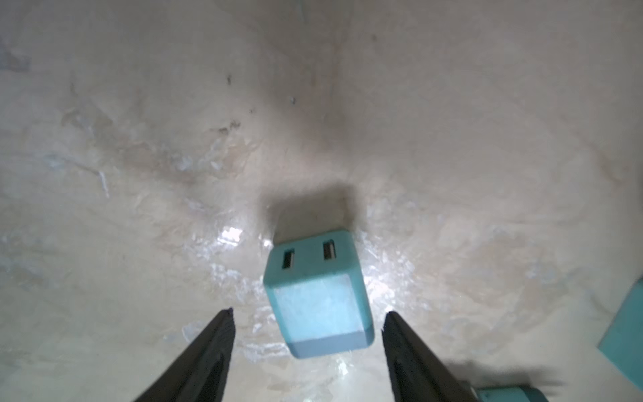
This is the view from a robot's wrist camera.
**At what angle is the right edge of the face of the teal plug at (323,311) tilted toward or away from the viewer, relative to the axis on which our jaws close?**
toward the viewer by 3°

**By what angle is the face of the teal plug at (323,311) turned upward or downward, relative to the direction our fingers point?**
upward by 8°

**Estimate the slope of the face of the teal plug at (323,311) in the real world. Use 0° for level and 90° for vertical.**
7°

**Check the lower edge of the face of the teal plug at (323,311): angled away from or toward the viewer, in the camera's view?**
away from the viewer

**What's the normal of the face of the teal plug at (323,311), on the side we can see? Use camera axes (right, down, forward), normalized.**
[-0.01, 0.34, -0.94]

